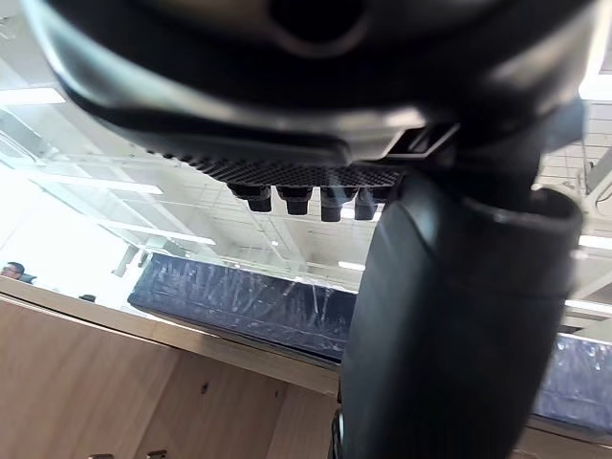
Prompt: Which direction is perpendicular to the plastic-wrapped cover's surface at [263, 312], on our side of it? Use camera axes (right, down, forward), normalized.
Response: [-0.07, -0.63, -0.77]

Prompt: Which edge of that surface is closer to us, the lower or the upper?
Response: Lower

